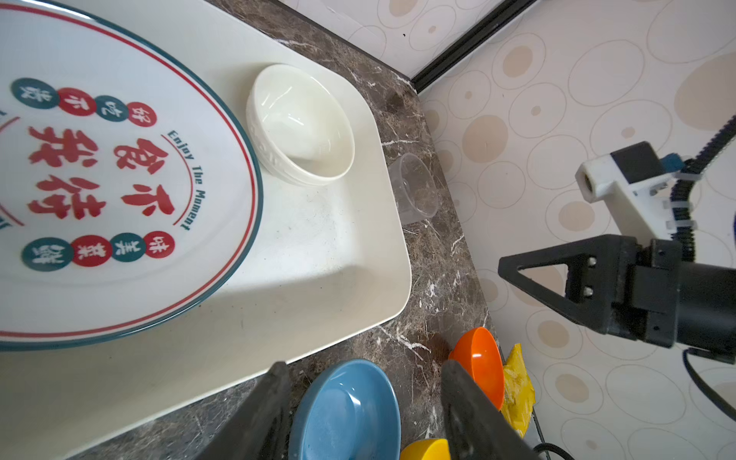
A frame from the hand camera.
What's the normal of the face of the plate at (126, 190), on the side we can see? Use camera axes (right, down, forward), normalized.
x=0.70, y=-0.29, z=-0.66
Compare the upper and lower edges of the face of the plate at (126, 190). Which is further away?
the upper edge
